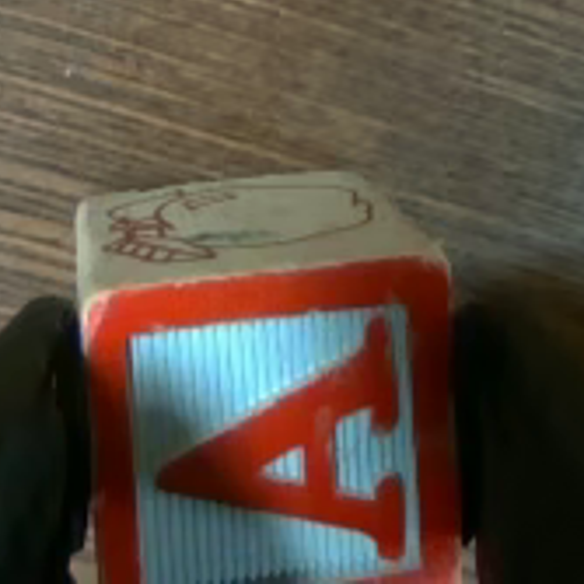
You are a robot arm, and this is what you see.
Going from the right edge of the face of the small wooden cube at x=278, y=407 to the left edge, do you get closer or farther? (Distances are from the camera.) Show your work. Normal (right, down, forward): (0.15, 0.27, -0.95)
Result: closer
